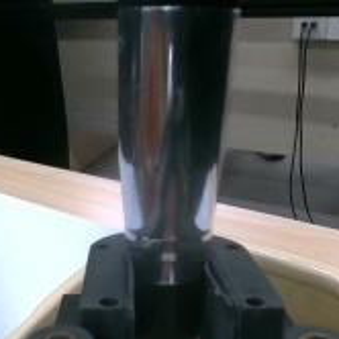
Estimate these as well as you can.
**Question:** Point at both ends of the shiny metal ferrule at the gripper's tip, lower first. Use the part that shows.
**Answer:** (166, 283) and (172, 6)

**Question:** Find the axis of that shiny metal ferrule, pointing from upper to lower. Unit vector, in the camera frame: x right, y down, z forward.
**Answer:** (-0.01, 0.96, 0.27)

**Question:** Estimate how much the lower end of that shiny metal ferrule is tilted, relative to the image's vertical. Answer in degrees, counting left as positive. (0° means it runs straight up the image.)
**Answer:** 1

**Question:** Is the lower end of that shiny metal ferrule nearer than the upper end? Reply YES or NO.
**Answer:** NO

